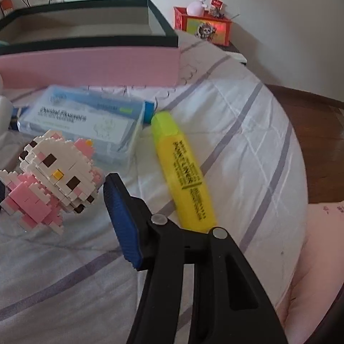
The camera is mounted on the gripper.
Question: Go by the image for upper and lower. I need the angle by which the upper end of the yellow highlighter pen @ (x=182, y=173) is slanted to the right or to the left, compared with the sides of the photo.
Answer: 19 degrees to the left

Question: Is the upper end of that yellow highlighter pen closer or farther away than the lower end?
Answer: Farther away

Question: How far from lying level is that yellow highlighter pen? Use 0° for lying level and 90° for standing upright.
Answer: 2 degrees

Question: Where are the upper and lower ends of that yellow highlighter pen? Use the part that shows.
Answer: (x=157, y=112) and (x=200, y=235)

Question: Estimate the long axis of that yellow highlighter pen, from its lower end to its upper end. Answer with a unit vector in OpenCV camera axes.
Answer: x=-0.30, y=-0.82, z=0.49

